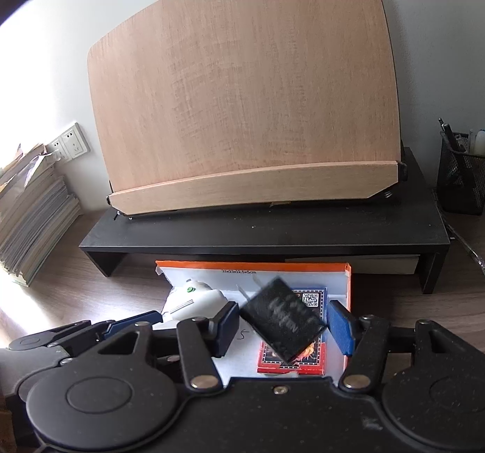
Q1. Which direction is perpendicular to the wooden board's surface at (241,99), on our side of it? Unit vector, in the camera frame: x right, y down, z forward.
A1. (-0.36, 0.45, -0.82)

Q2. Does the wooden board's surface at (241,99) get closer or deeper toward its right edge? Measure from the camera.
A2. Closer

